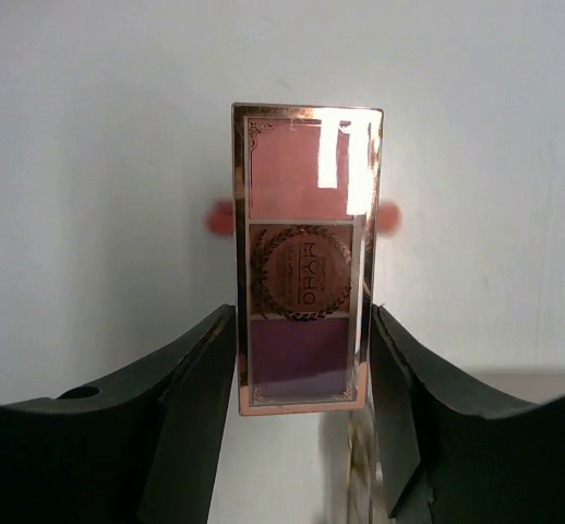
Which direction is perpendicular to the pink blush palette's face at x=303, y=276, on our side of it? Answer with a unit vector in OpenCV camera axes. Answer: x=0.04, y=0.14, z=-0.99
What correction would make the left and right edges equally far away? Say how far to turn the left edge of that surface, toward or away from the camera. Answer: turn it 5° away from the camera
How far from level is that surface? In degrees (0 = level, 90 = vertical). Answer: 4°
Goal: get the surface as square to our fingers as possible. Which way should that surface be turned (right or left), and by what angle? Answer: turn it 10° left
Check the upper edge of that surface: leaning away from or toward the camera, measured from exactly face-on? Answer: toward
